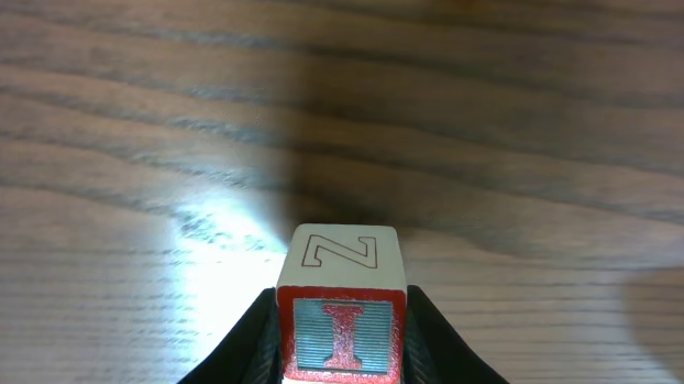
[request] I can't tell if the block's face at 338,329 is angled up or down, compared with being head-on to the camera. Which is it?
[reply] Down
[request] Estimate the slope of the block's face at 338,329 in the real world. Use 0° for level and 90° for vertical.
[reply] 6°
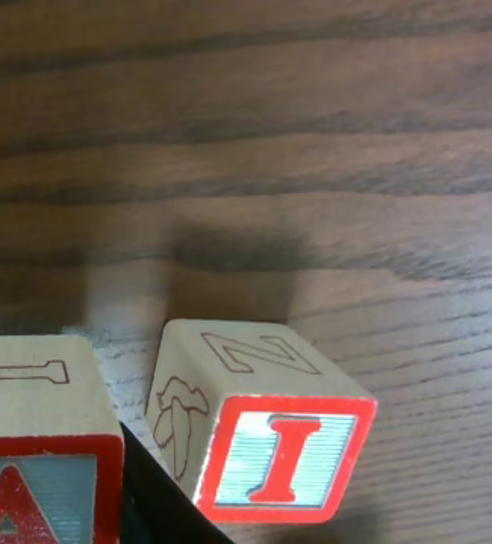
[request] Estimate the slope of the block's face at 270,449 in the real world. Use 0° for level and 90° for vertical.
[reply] 3°
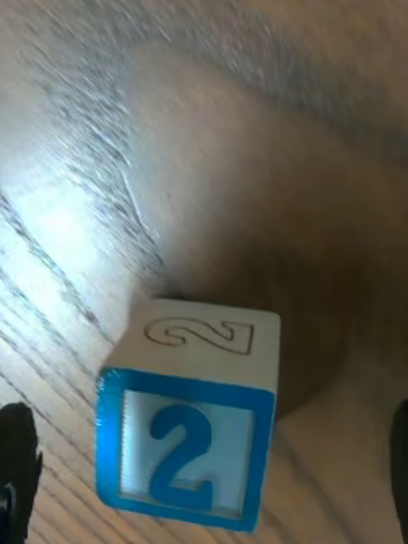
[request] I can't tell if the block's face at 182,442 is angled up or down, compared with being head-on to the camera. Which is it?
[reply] Down
